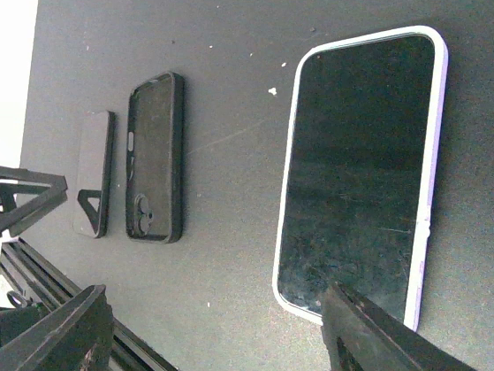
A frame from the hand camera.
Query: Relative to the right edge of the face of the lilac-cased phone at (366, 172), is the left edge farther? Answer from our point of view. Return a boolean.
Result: True
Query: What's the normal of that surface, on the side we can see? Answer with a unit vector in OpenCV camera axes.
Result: [-0.64, -0.06, -0.76]
